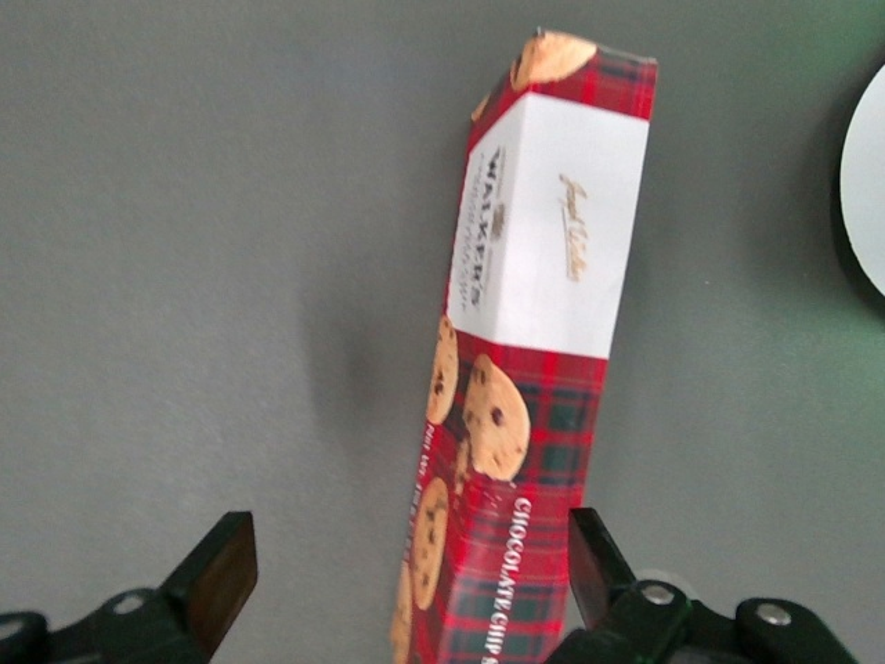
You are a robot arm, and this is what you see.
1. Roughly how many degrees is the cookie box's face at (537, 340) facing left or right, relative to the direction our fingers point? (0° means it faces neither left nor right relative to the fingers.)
5° right
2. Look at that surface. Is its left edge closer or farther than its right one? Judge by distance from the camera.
closer
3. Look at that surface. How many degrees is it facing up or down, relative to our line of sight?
5° down
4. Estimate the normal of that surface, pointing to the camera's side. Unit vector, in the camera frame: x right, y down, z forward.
[0.08, 0.07, -0.99]
